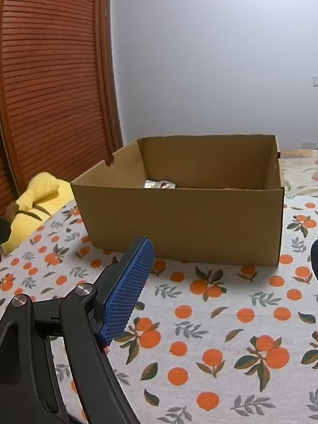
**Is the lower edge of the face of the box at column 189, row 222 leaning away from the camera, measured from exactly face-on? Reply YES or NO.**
YES

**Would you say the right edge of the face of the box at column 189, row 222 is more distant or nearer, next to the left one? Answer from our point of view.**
Nearer

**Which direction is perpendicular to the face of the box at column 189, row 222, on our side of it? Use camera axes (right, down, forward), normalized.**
x=-0.36, y=0.57, z=-0.73

